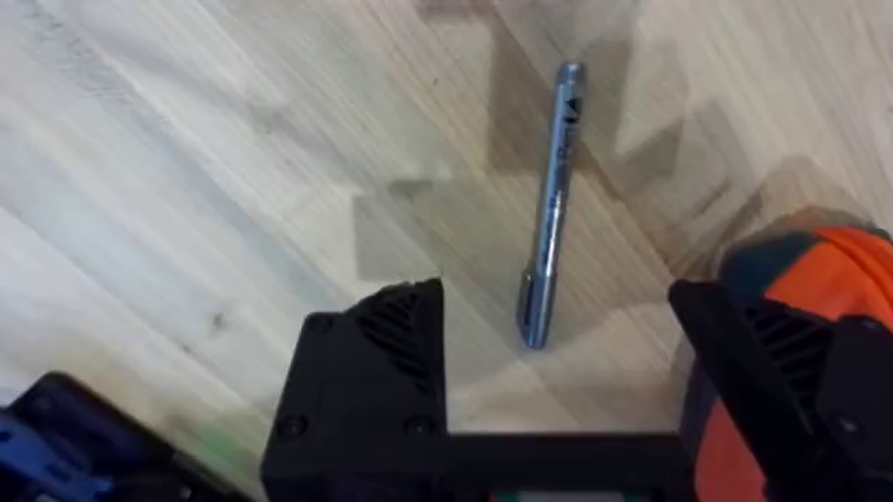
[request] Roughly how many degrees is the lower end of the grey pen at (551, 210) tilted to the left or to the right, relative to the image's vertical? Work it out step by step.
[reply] Ends: lower (530, 347); upper (573, 63)
Result: 9° to the left.
